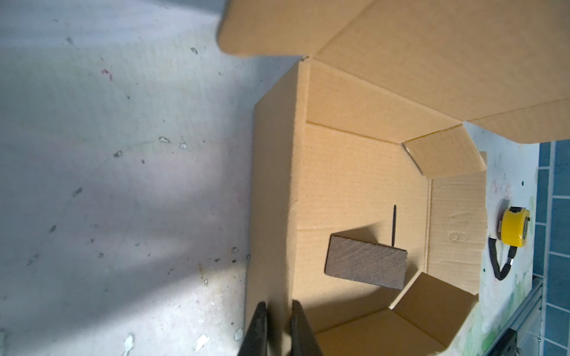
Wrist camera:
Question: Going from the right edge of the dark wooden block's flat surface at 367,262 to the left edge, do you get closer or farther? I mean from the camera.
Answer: Closer

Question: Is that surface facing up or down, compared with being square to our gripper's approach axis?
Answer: Up

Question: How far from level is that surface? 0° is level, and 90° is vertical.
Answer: 20°

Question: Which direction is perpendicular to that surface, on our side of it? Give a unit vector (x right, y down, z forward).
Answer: (0.22, -0.18, -0.96)

